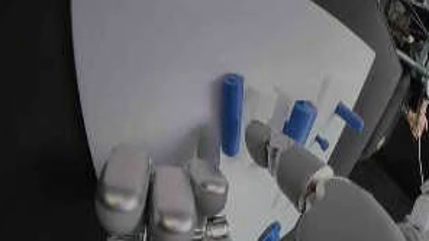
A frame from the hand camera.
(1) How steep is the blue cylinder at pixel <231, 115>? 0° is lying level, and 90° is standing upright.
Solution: 2 degrees
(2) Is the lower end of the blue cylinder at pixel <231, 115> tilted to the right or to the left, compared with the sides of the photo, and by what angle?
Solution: 1 degree to the left
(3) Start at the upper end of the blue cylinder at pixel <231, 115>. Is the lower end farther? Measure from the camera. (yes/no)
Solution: Yes
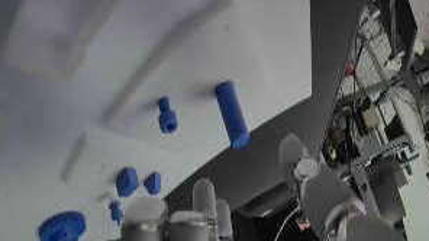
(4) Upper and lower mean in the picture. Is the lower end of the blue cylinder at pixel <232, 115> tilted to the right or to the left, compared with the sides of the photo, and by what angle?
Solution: 16 degrees to the right
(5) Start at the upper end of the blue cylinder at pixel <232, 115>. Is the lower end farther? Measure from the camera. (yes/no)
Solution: No
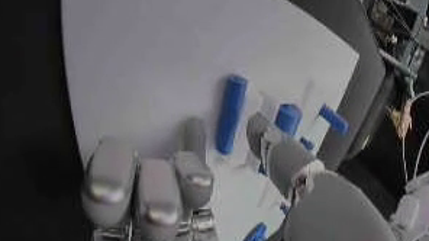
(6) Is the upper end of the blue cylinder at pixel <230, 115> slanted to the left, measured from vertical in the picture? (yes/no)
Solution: No
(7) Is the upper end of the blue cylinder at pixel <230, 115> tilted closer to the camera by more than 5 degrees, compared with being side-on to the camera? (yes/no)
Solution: Yes
